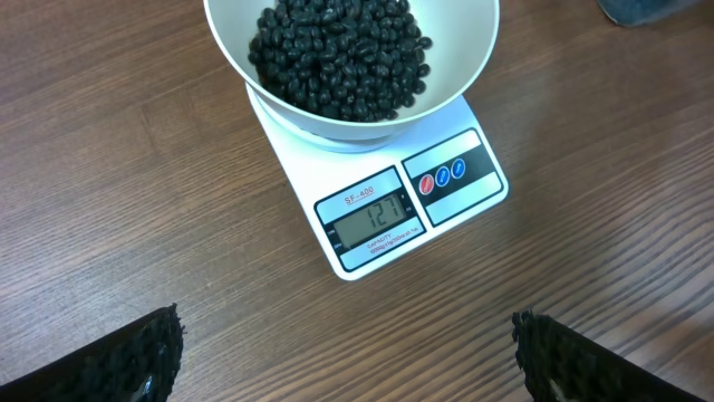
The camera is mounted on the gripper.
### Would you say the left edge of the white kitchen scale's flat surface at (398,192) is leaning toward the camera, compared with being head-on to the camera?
yes

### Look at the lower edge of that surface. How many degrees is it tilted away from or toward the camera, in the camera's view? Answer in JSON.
{"direction": "toward", "degrees": 7}

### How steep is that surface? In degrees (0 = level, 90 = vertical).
6°

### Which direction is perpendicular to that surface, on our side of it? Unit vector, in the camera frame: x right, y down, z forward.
(0.15, -0.10, -0.98)

